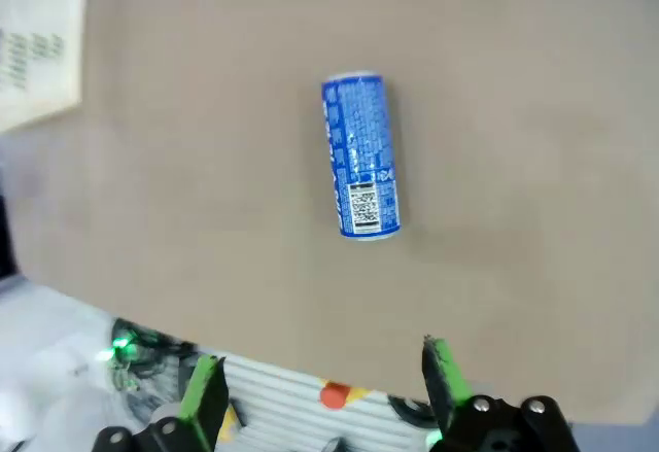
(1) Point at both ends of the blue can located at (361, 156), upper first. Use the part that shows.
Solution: (353, 72) and (368, 240)
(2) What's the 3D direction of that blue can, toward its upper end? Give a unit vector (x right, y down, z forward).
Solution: (-0.10, -0.98, -0.18)
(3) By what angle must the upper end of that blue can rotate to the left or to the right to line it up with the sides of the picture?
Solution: turn it right by 5 degrees
